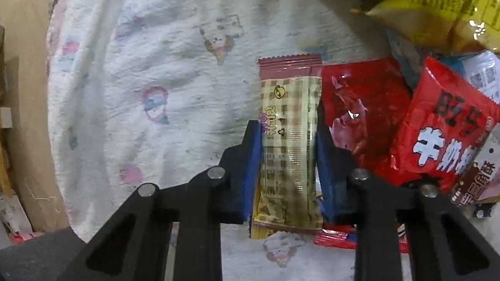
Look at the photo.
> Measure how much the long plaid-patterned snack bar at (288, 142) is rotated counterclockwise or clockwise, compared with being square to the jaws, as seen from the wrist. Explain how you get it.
Ends: upper (291, 53); lower (284, 229)
Axis, lower to upper (right, down, forward): x=0.07, y=-1.00, z=0.01
Fingers: x=0.13, y=-0.54, z=0.83
Result: CW by 3°.
